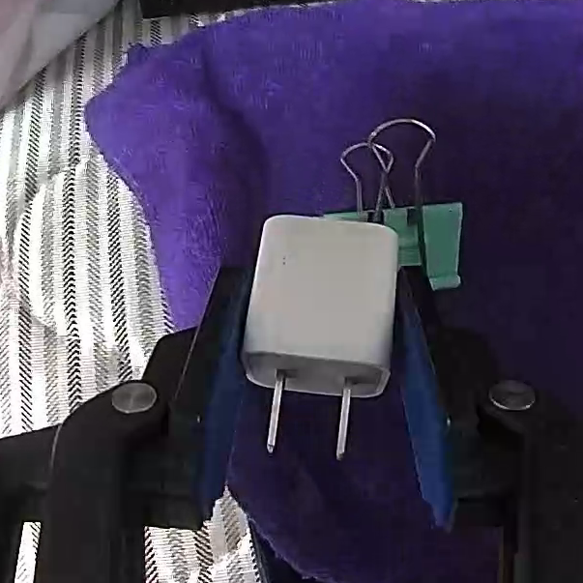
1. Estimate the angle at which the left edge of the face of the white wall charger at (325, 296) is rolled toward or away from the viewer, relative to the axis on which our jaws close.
2 degrees toward the viewer
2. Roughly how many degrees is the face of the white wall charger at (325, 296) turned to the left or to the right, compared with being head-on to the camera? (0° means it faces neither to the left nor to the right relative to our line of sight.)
3 degrees to the right
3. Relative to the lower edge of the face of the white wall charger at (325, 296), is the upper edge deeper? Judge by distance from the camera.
yes
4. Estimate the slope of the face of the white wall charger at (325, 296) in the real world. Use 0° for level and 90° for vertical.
4 degrees
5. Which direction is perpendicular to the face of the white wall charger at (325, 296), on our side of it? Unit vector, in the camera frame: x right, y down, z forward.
x=0.00, y=-0.24, z=-0.97
